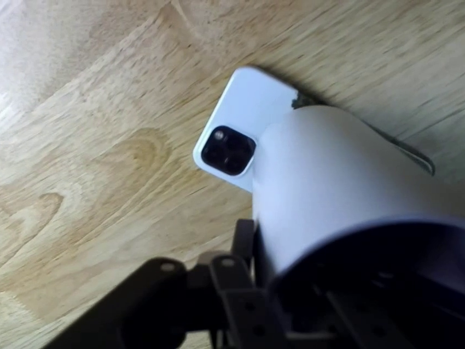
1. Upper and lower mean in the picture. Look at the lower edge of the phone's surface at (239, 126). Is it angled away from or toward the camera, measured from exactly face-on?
Away.
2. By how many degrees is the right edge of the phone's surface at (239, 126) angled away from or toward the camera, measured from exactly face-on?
Away by 2°.
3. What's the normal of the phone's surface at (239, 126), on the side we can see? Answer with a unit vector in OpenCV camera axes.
(0.01, 0.41, -0.91)
